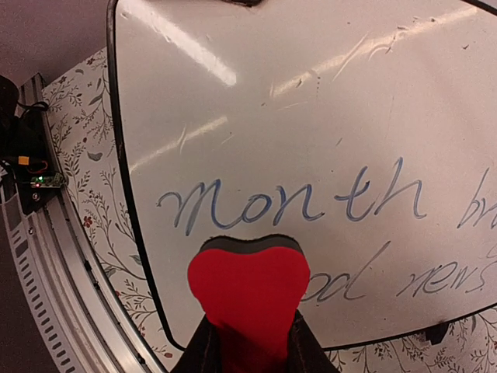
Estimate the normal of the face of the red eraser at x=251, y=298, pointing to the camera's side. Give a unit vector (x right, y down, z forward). [-0.03, 0.04, -1.00]
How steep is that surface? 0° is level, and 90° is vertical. 25 deg
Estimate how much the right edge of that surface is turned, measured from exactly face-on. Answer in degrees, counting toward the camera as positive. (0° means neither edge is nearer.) 1
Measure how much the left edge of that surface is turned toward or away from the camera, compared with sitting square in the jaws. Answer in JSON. {"direction": "away", "degrees": 1}
